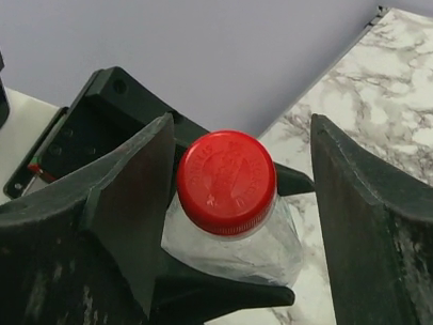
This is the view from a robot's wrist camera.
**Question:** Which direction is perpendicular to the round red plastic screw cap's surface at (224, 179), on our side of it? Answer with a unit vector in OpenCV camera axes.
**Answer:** x=0.01, y=-0.32, z=-0.95

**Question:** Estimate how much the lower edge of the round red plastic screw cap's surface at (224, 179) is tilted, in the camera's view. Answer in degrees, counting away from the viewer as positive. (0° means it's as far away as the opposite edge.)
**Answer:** -17

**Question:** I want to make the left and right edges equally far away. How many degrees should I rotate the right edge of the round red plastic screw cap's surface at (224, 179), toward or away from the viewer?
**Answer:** Turn it 2 deg toward the viewer.

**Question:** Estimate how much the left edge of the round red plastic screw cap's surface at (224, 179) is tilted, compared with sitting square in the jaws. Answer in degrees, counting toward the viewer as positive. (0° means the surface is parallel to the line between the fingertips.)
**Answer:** 7

